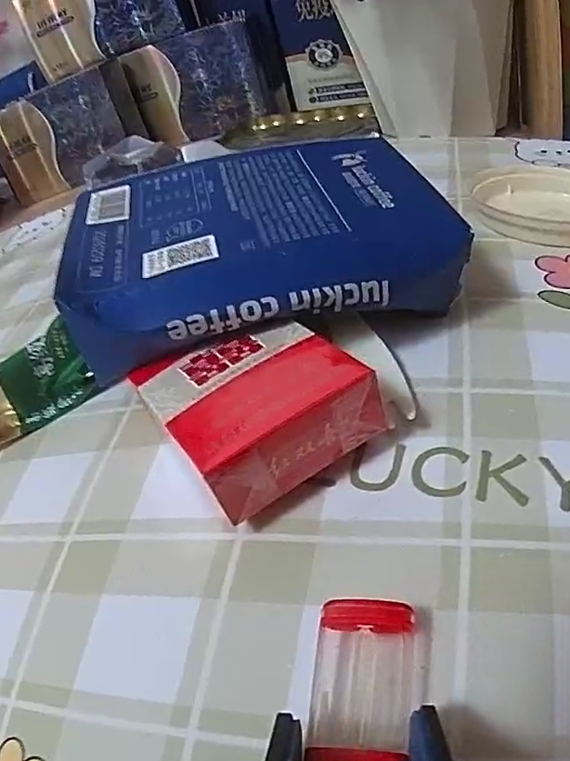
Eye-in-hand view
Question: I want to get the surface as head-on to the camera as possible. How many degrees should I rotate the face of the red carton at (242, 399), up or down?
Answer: turn it 52° down

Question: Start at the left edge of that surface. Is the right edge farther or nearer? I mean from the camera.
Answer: nearer

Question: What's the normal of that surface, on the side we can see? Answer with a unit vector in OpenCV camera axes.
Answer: x=-0.28, y=-0.76, z=-0.58

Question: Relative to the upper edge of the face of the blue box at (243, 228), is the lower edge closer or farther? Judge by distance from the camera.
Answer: closer

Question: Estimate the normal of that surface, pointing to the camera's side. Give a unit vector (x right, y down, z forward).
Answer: x=-0.11, y=-0.70, z=-0.70

